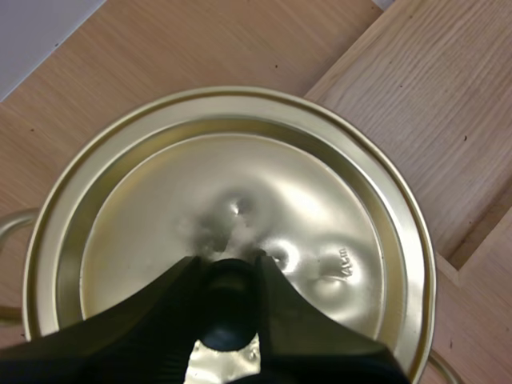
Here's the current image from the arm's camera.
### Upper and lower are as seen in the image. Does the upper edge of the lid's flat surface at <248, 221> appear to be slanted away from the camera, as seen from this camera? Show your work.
Normal (right, down, forward): [0.02, 0.08, -1.00]
Result: No.

